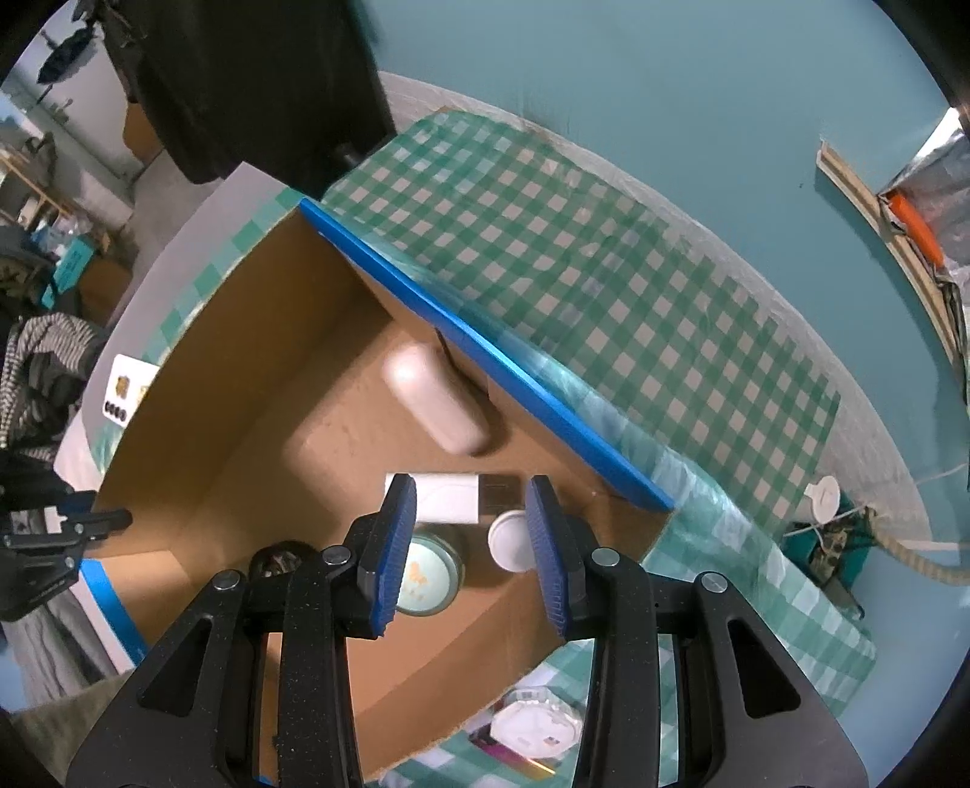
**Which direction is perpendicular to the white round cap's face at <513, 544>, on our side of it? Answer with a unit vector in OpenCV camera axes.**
(-0.11, -0.18, -0.98)

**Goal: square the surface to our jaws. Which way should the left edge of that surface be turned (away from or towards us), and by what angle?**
turn it 9° towards us

